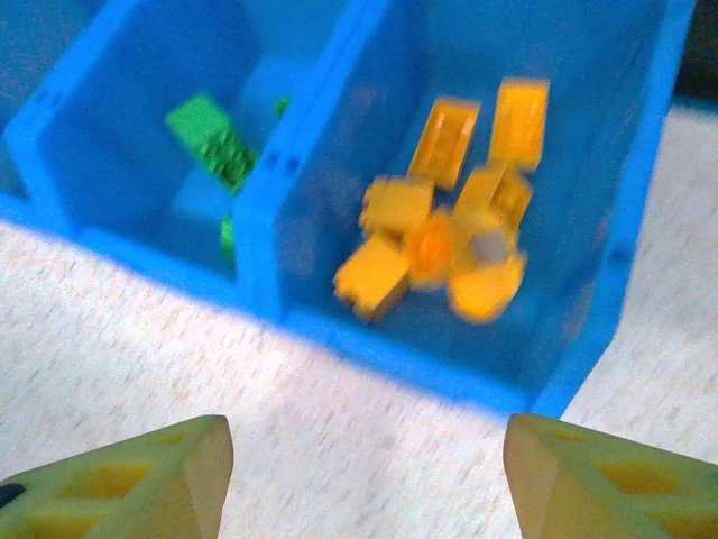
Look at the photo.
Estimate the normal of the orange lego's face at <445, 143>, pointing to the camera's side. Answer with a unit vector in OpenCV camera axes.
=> (-0.22, -0.30, -0.93)
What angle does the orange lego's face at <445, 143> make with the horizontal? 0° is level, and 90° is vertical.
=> 5°
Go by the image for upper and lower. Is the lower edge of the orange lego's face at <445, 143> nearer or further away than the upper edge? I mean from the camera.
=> nearer
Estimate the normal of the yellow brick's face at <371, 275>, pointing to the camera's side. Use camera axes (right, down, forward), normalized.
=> (-0.14, -0.35, -0.93)
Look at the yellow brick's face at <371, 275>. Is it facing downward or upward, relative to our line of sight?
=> upward
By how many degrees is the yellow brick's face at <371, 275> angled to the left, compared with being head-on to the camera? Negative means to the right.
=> 7
